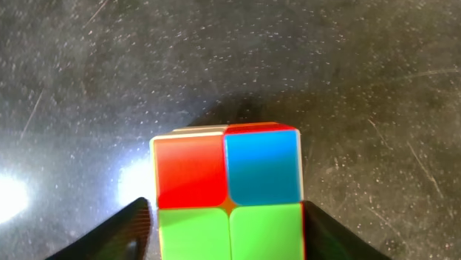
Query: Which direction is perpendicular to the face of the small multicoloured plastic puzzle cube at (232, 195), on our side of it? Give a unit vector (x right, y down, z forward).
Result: x=0.01, y=0.03, z=-1.00
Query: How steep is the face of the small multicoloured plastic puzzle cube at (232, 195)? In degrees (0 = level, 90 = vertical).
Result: 5°.
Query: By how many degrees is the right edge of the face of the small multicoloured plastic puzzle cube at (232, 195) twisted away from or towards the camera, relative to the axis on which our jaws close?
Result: 4° away from the camera.
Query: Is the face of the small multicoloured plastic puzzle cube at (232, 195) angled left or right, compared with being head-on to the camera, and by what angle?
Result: 1° right.
